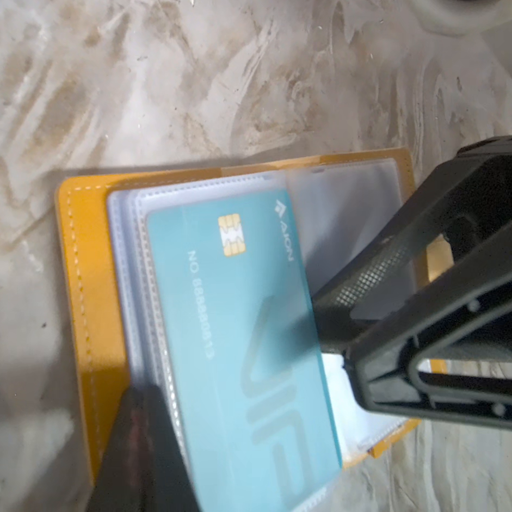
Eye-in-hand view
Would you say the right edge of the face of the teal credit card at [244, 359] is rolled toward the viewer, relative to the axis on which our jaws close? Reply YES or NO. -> NO
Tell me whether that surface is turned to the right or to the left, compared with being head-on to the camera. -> Right.
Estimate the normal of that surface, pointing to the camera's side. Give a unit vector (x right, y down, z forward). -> [0.67, -0.04, -0.74]
